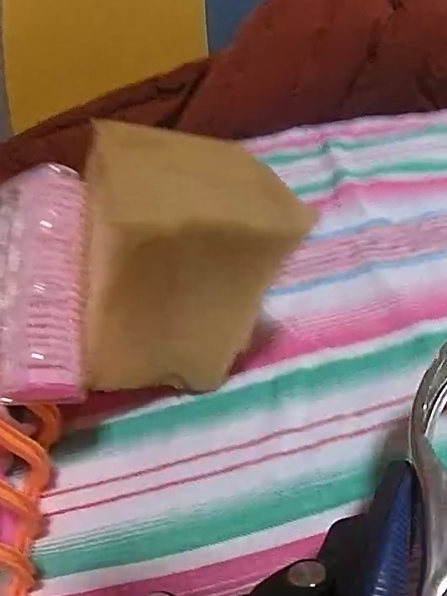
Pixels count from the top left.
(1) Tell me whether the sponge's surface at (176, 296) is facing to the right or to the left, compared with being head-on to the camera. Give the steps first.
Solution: Normal (right, down, forward): (0.24, 0.69, -0.68)
Result: to the right
